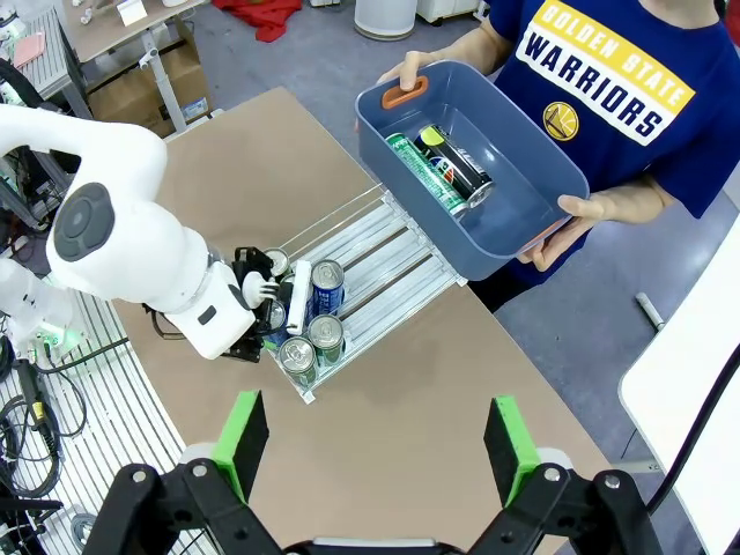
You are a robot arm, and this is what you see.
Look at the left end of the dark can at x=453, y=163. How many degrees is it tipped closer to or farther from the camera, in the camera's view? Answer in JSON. {"direction": "farther", "degrees": 14}
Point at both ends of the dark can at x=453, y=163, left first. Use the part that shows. x=419, y=131 and x=487, y=196
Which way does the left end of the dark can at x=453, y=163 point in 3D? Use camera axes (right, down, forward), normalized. [-0.66, -0.73, 0.19]
